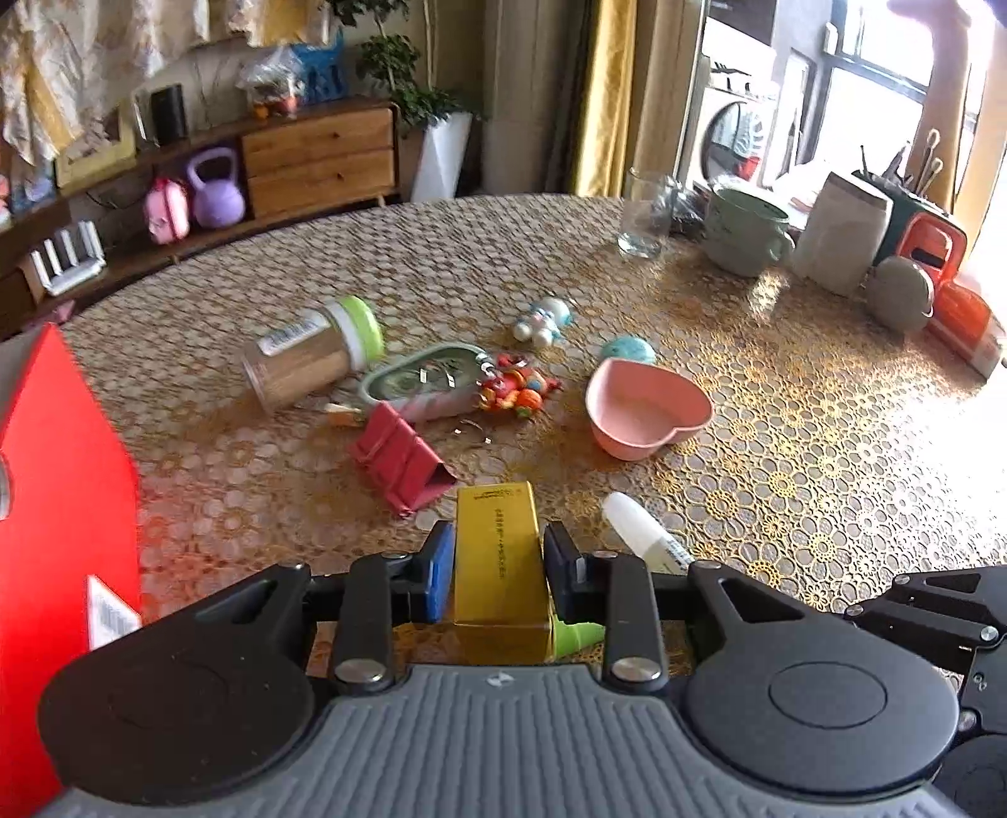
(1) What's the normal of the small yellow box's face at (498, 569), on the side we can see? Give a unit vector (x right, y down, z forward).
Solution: (-0.05, -0.86, -0.50)
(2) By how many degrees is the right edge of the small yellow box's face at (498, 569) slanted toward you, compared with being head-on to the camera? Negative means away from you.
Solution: 4
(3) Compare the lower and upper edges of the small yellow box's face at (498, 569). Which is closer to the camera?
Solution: The lower edge
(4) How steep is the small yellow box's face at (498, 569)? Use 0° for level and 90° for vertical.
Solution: 15°
